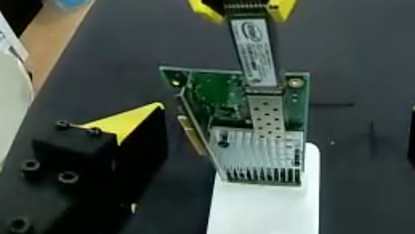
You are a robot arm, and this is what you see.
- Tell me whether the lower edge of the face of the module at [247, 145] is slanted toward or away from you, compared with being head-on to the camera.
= Away from me.
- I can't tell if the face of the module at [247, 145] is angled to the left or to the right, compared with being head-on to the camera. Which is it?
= To the left.
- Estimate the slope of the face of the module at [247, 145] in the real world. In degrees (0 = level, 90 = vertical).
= 89°.
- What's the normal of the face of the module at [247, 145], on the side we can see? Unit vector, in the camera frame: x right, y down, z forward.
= x=-0.21, y=0.86, z=-0.47
